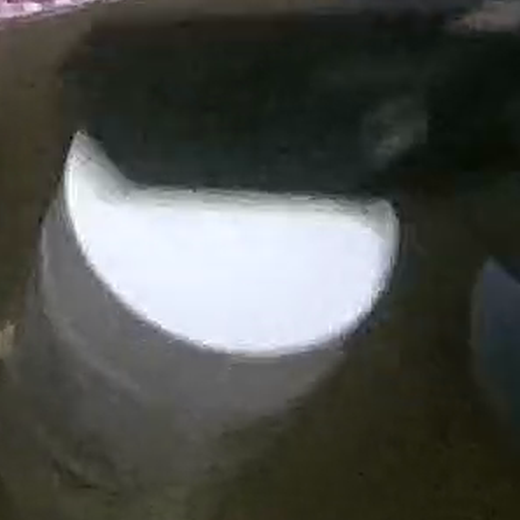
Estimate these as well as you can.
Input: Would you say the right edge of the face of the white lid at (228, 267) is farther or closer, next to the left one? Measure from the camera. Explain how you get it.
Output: Normal (right, down, forward): [0.28, -0.36, -0.89]
Result: Farther
